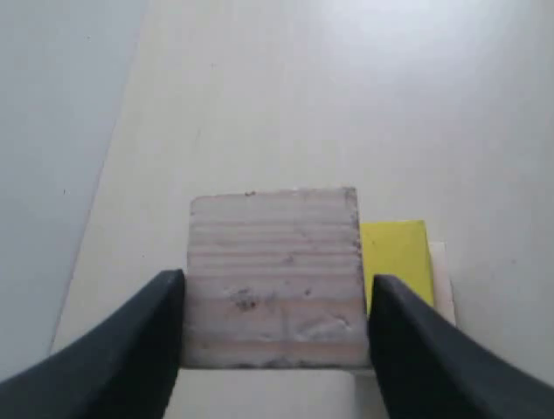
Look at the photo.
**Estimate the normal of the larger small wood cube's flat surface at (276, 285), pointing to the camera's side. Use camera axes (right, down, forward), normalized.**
x=-0.17, y=-0.30, z=-0.94

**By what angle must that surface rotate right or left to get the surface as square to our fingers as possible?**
turn it 13 degrees right

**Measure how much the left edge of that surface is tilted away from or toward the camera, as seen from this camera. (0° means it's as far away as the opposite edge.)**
10 degrees away

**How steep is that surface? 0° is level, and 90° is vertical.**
14 degrees

